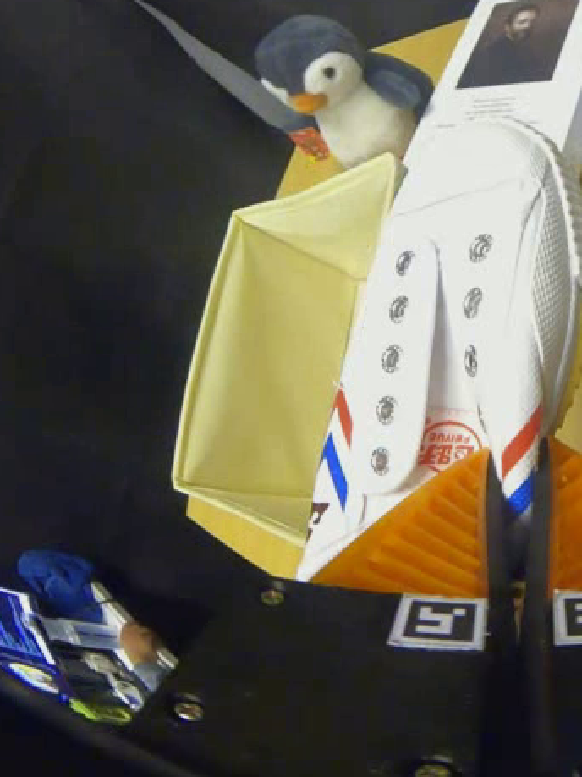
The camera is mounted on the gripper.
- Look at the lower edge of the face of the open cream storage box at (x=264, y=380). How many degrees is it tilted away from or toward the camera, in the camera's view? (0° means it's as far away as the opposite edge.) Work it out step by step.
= Normal (right, down, forward): x=0.59, y=-0.01, z=-0.80
Result: 1 deg toward the camera
